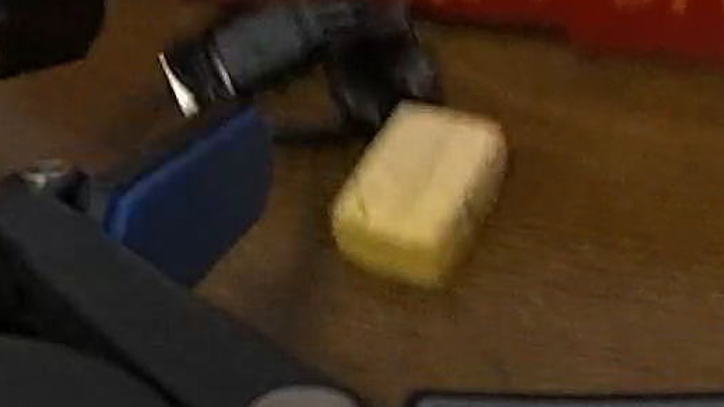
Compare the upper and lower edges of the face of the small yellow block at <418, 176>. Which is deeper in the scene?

Upper.

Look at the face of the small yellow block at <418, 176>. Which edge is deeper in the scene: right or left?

Left.

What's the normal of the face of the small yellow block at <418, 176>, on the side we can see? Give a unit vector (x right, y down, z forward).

[-0.22, -0.62, -0.76]

